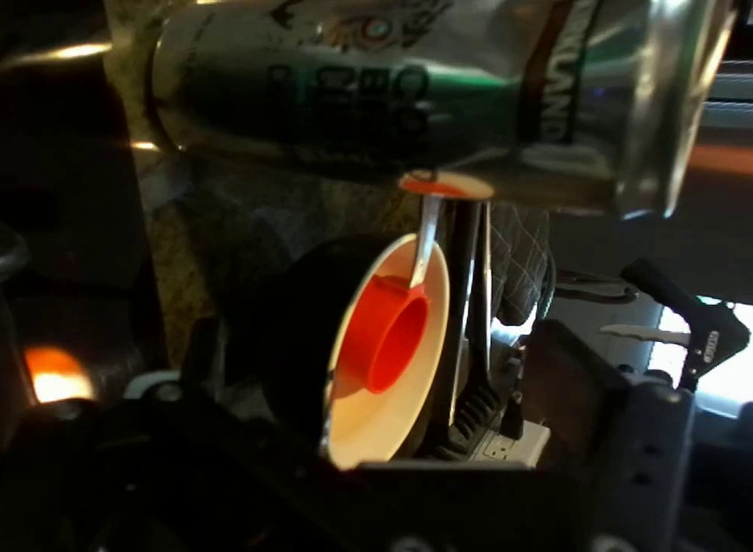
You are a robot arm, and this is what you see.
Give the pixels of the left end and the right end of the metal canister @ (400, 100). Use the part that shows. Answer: (149, 77) and (700, 127)
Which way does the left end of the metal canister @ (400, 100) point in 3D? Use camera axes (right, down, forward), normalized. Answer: x=-0.86, y=-0.27, z=0.43
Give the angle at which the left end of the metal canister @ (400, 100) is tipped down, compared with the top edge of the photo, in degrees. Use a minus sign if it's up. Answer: -5
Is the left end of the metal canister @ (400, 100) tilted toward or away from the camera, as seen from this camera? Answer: Away
